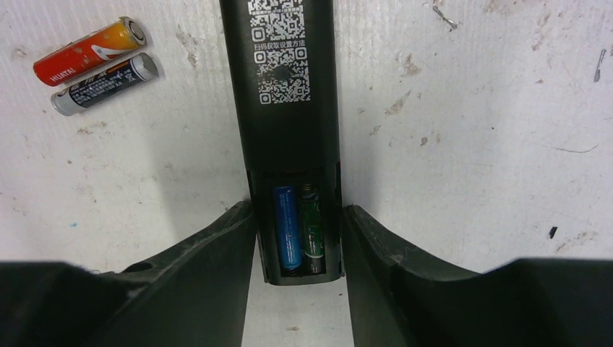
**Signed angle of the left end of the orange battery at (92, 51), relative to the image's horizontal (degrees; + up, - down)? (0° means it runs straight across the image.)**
-26

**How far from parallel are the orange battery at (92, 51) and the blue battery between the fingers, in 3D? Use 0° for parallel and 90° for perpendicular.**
72 degrees.

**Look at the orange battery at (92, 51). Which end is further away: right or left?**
The left end.

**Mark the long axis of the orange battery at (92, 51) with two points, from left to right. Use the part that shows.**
(38, 77) and (140, 28)

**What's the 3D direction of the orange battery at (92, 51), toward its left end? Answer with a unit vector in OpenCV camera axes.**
x=-0.93, y=0.34, z=0.13

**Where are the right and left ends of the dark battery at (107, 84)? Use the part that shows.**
(154, 62) and (55, 108)

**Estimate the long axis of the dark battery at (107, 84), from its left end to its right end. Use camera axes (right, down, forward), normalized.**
x=0.93, y=-0.34, z=-0.13

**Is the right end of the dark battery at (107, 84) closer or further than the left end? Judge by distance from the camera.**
Closer.

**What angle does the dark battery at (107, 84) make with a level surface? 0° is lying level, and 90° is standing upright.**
0 degrees.

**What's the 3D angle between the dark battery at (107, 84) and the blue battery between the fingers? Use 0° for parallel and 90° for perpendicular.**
72 degrees.

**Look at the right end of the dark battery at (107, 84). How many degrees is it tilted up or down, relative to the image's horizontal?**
Up by 25 degrees.

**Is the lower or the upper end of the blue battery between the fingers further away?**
The lower end.

